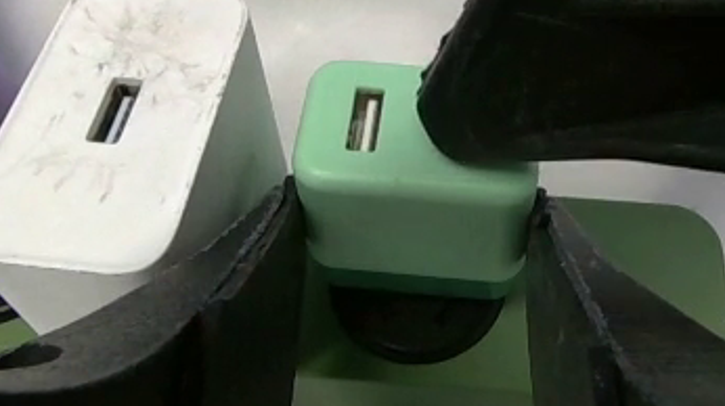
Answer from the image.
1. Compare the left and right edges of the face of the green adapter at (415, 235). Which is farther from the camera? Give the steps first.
Normal (right, down, forward): [-0.13, 0.78, -0.61]
Result: Left
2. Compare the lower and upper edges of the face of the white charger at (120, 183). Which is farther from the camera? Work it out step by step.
Normal (right, down, forward): [-0.05, -0.51, -0.86]
Result: Upper
